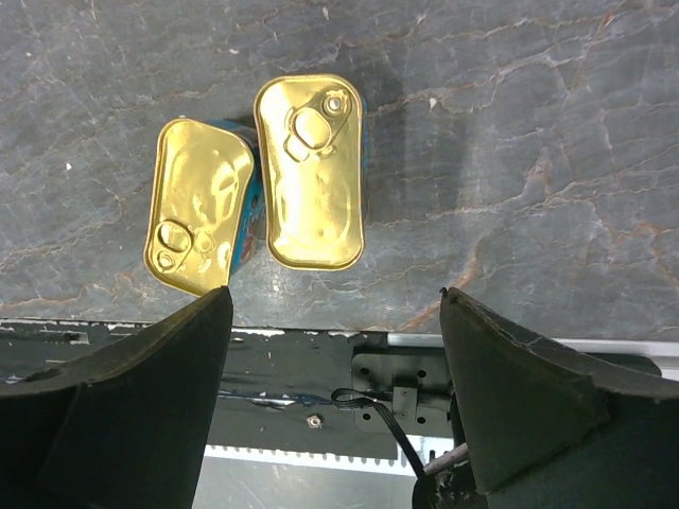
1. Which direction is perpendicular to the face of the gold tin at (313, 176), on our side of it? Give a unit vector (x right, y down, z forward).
(-0.18, 0.32, -0.93)
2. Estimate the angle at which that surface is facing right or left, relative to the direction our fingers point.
left by 13°
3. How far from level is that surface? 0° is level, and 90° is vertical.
1°
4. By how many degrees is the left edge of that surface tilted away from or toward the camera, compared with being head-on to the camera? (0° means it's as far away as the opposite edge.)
away from the camera by 14°
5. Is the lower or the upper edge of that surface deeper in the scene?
the lower edge
